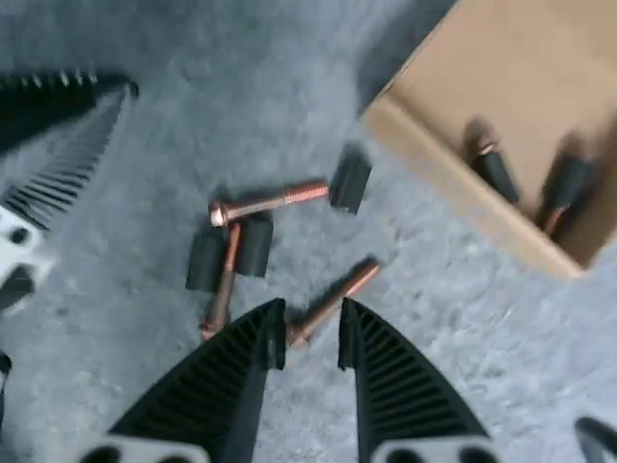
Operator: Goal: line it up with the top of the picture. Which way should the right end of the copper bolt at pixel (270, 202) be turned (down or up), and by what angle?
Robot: turn it 15° down
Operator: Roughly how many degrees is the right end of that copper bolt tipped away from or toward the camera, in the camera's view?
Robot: 6° away from the camera
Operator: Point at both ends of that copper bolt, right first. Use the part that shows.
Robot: (328, 186) and (209, 218)
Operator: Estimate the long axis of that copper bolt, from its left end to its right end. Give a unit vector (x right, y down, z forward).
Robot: (0.95, -0.27, 0.17)
